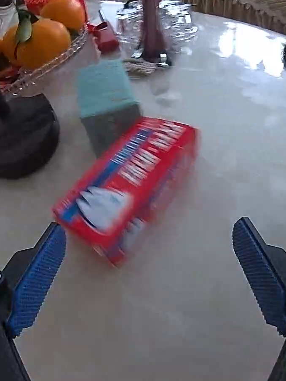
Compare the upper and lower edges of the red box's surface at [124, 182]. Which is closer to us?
lower
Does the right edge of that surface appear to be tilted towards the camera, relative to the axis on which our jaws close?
yes
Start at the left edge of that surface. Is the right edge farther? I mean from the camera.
no
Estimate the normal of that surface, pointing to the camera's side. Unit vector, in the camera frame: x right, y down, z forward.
x=-0.16, y=-0.58, z=-0.80
